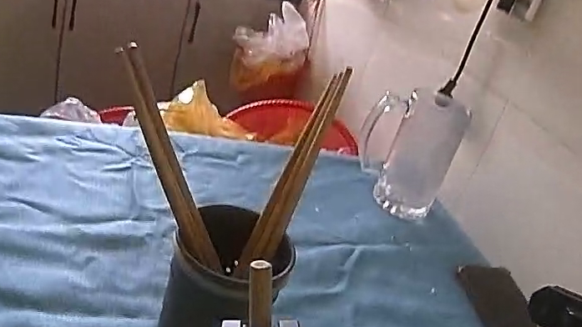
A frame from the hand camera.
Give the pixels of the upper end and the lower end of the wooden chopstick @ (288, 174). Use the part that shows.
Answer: (336, 72) and (238, 277)
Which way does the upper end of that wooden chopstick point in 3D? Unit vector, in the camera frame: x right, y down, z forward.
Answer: x=0.43, y=-0.89, z=0.12
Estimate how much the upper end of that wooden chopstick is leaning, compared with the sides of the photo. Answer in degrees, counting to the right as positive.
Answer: 26
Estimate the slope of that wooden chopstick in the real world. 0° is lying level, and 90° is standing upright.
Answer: 56°.
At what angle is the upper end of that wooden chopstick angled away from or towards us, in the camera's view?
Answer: Away from us by 6°.
